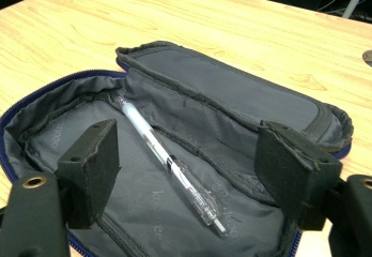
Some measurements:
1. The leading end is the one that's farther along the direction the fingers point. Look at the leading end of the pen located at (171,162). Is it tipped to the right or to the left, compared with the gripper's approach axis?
Left
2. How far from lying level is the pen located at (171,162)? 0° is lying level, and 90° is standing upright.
1°
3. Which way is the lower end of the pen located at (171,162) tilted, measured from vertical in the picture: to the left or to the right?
Right
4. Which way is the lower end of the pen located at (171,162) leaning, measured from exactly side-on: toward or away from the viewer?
Toward
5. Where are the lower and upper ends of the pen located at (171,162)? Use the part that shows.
(229,232) and (116,96)
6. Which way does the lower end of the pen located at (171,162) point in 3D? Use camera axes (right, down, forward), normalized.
x=0.62, y=0.64, z=-0.46
